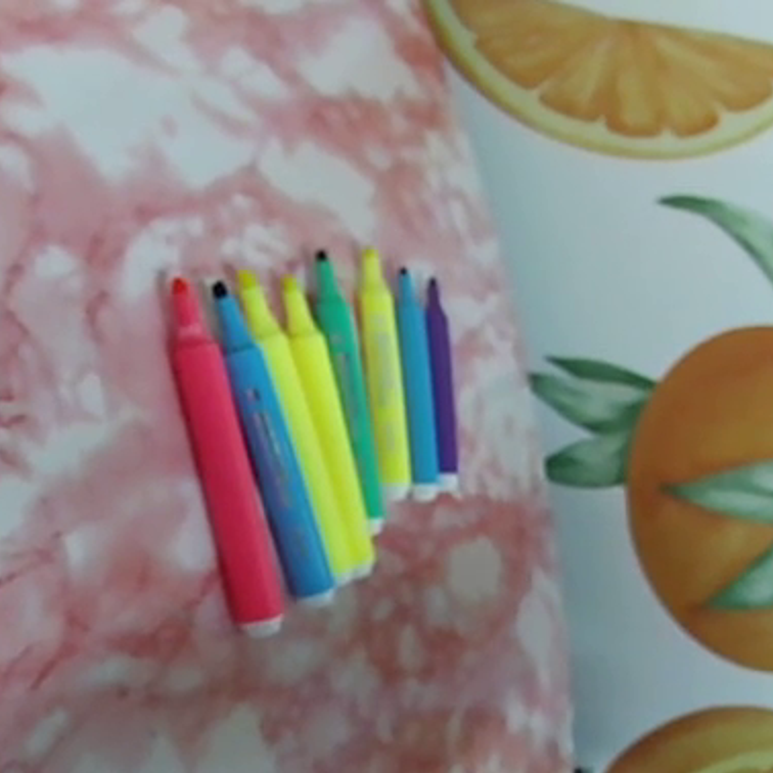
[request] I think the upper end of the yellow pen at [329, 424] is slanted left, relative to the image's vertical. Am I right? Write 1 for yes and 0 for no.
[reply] 1
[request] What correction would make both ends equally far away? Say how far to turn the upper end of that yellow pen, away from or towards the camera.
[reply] turn it 1° away from the camera
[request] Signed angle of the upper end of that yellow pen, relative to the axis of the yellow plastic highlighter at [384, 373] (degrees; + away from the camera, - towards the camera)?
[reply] -16
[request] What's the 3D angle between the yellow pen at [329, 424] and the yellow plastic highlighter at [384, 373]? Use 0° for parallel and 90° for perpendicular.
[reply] 19°
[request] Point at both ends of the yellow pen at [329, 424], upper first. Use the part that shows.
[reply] [287, 276] and [367, 574]
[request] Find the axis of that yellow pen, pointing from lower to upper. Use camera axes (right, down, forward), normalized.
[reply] [-0.24, -0.97, 0.00]
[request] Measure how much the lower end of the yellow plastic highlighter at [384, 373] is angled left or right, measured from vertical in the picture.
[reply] 7° right
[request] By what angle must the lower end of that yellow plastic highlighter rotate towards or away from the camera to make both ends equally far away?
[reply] turn it 18° away from the camera
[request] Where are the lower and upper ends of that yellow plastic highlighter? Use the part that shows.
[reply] [398, 498] and [367, 250]
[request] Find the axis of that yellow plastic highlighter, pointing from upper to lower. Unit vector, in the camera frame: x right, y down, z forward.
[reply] [0.10, 0.95, -0.29]
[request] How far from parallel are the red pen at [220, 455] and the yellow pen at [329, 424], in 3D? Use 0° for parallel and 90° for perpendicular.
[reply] 3°
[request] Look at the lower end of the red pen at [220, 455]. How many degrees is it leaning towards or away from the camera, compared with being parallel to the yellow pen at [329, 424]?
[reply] 3° away from the camera
